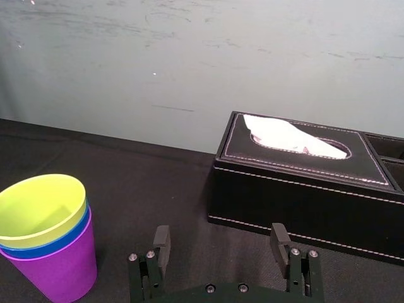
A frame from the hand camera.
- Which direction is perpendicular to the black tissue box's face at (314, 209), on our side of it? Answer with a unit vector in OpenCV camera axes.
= x=-0.24, y=0.53, z=-0.81
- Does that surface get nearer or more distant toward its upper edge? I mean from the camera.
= Nearer.
